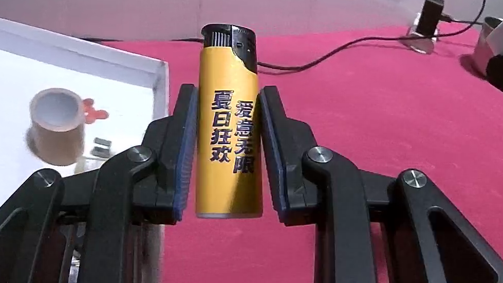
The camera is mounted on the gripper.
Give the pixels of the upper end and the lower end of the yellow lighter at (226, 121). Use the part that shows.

(226, 24) and (226, 217)

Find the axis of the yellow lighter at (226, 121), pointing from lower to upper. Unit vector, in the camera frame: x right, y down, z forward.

(-0.03, -0.98, 0.22)

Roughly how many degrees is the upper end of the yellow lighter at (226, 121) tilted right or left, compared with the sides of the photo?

0 deg

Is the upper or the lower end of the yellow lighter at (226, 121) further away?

Upper

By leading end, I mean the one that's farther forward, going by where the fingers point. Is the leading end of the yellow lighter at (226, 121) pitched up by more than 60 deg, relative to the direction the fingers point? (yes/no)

No

